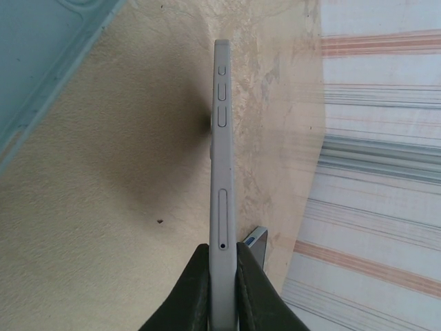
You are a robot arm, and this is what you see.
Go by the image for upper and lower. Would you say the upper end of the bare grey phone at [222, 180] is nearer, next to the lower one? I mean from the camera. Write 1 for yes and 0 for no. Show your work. Ends: upper [221, 40]; lower [224, 330]
Axis, lower to upper (right, down, forward): [0.00, -0.85, 0.53]
Result: 0
